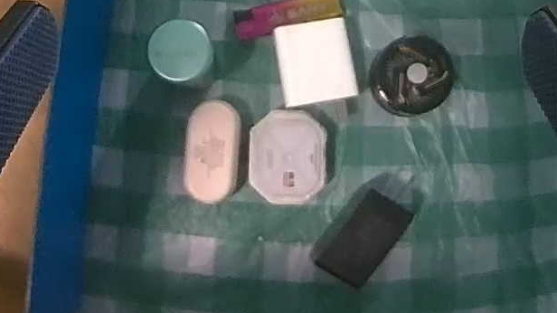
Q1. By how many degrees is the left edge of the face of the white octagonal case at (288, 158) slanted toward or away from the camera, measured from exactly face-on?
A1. Toward the camera by 3°.

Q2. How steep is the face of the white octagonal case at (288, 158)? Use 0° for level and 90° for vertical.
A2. 1°.

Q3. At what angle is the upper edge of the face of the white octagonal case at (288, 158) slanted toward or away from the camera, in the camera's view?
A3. Toward the camera by 2°.

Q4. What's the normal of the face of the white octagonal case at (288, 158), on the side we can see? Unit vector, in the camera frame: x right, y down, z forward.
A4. (0.04, 0.03, -1.00)

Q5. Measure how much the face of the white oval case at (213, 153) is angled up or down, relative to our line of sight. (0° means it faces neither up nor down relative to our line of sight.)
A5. Down by 1°.

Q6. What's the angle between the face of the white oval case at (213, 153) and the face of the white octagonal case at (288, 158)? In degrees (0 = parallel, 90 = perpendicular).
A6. 1°.

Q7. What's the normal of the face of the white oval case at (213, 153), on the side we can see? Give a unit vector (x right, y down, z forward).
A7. (0.04, 0.02, -1.00)

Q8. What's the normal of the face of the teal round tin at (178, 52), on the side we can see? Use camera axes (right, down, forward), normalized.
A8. (0.03, -0.03, -1.00)

